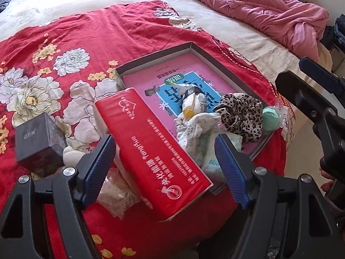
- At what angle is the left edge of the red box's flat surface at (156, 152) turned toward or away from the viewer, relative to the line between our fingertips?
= 9 degrees toward
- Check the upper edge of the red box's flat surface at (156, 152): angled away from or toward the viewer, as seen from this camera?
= Away
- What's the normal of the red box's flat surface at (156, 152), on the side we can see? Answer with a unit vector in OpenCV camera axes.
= x=0.19, y=-0.51, z=-0.84
